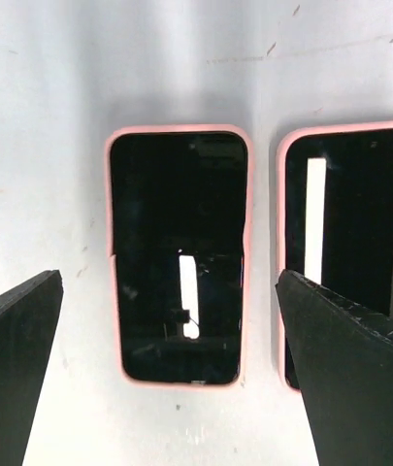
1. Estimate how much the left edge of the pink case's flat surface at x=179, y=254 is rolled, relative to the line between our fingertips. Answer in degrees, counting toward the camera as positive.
-6
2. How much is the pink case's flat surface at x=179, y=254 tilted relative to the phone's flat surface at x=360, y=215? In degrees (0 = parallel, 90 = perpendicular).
1 deg.
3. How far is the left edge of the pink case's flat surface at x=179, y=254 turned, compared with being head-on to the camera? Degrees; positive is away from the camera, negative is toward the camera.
6
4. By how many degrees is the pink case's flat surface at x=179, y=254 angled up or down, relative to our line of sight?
20 deg down.
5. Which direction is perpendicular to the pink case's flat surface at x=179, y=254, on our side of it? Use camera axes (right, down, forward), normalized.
x=-0.05, y=0.29, z=-0.96
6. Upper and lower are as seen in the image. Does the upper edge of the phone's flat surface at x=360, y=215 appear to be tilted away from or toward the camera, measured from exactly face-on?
Toward.
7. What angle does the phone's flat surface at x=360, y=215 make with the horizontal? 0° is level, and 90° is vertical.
0 deg.
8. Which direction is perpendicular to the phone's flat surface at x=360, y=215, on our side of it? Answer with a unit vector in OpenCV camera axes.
x=-0.04, y=0.27, z=-0.96
